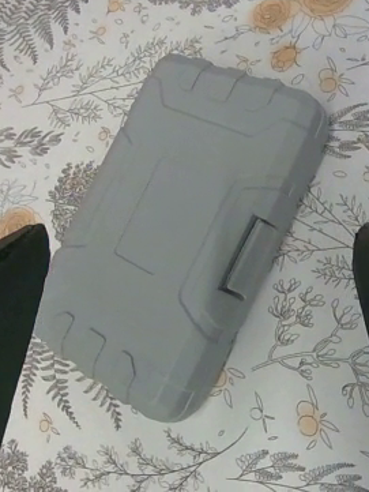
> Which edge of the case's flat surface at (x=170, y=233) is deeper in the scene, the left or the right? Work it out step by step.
Normal (right, down, forward): (-0.41, -0.19, -0.89)
Result: Left.
